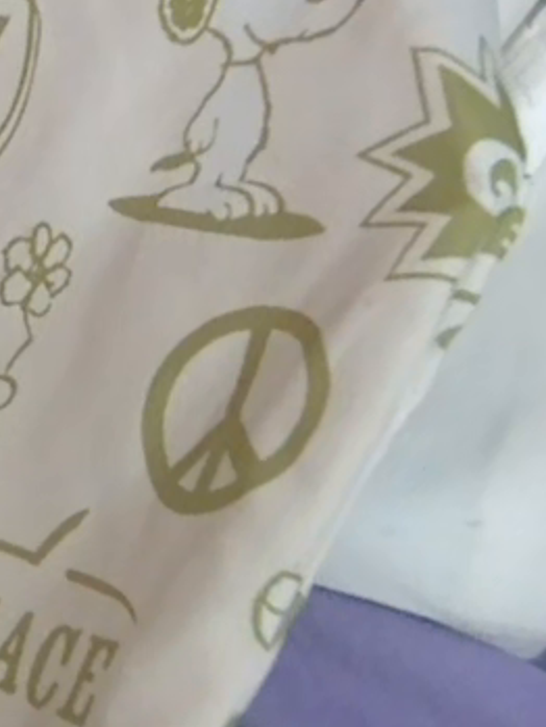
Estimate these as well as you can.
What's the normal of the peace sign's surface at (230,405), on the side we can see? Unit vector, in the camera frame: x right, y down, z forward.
(-0.45, -0.51, -0.74)

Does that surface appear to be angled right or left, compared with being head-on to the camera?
left

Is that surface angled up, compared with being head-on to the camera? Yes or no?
yes

